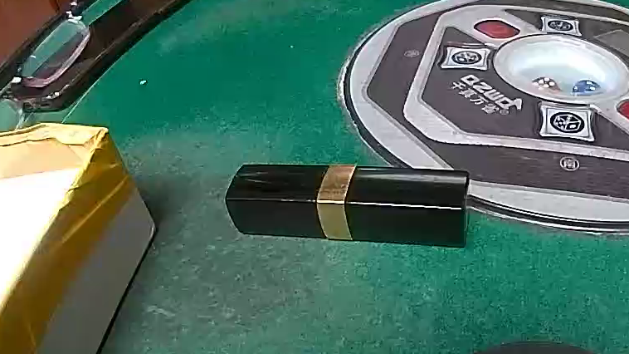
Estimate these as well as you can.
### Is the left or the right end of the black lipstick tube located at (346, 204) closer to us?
the right end

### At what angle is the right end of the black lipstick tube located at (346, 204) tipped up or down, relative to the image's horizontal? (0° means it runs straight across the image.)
1 deg down

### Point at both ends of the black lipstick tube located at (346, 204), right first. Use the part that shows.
(468, 209) and (224, 203)

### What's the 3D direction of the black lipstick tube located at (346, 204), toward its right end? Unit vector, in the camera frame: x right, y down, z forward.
x=0.94, y=0.02, z=-0.33

